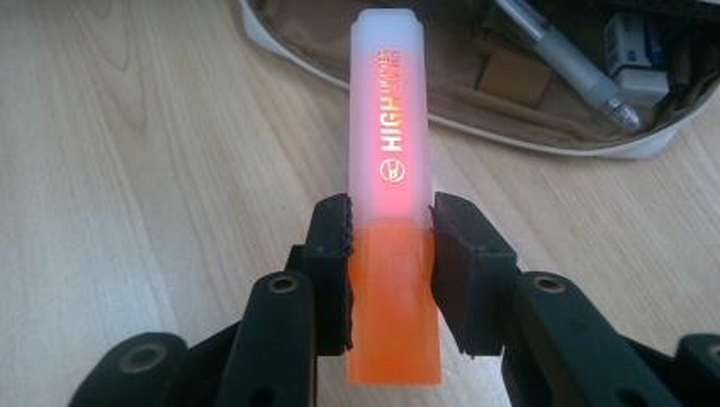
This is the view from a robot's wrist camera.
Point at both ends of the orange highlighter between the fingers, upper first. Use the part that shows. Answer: (382, 8) and (396, 383)
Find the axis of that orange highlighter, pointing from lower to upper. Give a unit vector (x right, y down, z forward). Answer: (-0.01, -0.94, 0.33)
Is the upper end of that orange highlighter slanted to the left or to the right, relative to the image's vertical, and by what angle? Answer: To the left by 2°.
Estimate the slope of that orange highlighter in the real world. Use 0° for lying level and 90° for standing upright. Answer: 1°.
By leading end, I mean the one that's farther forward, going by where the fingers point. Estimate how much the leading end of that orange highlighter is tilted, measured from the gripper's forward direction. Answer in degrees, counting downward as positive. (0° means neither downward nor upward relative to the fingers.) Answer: -53
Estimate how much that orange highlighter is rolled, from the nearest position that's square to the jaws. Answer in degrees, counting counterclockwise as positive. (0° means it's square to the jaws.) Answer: 1
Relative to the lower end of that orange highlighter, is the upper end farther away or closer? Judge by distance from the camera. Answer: Farther away.
